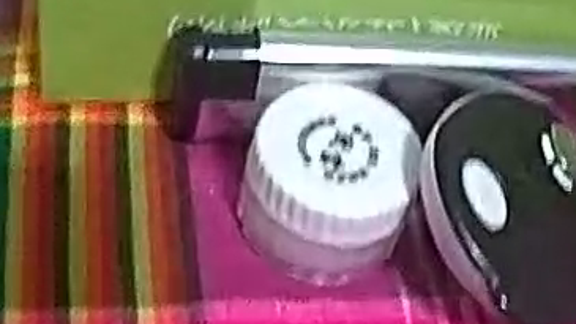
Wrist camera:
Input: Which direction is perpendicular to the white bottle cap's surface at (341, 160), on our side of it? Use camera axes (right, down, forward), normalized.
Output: (0.14, -0.60, -0.79)
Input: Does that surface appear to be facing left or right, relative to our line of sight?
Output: Right
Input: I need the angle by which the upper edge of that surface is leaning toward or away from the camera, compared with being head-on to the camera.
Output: 38 degrees away
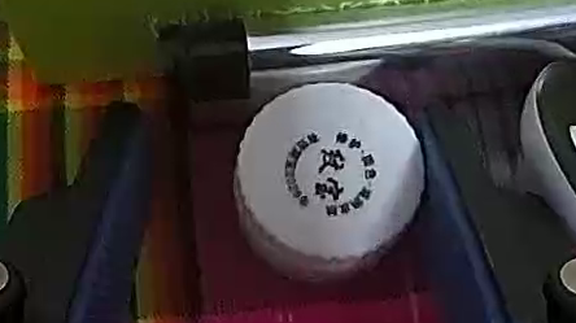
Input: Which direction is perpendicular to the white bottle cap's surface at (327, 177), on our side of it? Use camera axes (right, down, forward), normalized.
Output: (0.02, -0.24, -0.97)
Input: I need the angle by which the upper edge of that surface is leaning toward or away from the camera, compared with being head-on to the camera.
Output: 13 degrees away
